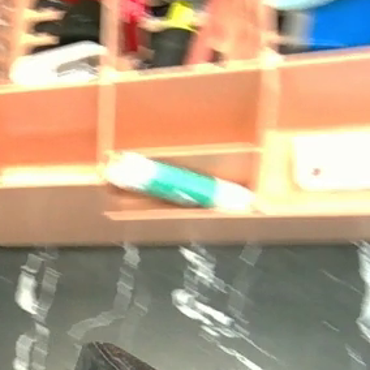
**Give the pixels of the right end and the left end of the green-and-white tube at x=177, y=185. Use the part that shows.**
x=251, y=206 and x=107, y=165

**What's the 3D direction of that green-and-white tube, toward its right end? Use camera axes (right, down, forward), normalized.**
(0.82, 0.27, 0.50)

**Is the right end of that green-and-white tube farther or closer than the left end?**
farther

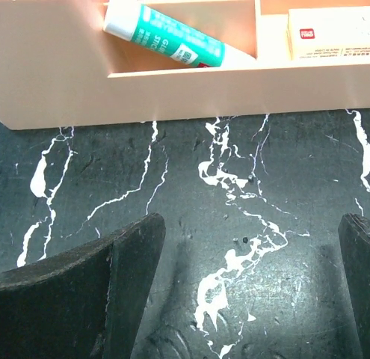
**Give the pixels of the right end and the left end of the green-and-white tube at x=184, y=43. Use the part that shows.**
x=253, y=66 and x=105, y=17

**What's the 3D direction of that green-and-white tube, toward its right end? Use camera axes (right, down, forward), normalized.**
(0.94, 0.10, 0.32)

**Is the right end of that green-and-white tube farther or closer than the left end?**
farther

